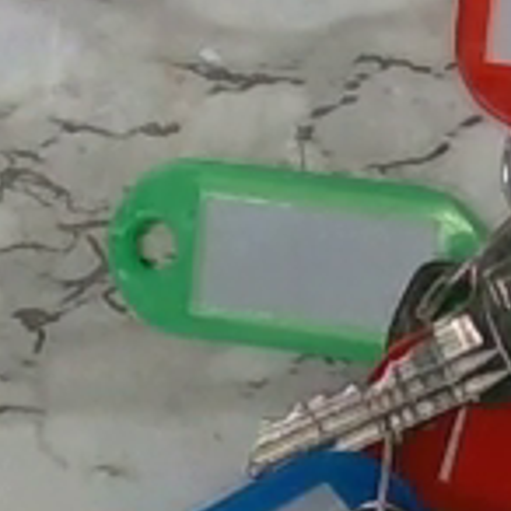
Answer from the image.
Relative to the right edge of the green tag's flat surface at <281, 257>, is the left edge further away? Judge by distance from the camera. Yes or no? Yes
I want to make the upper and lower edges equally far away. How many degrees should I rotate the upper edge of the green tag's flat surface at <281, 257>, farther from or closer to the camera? Turn it 1 degree closer to the camera
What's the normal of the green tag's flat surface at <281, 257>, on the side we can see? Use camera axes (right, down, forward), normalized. (-0.32, -0.02, -0.95)
